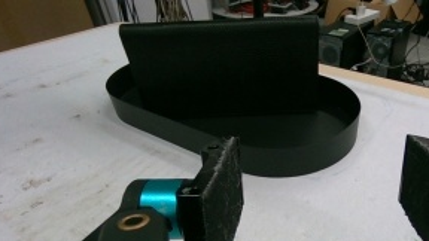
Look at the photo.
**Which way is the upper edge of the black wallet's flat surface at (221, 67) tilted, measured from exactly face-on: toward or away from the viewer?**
Toward.

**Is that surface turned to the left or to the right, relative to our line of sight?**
Left.

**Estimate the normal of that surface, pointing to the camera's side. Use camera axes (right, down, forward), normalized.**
[-0.15, 0.46, -0.88]

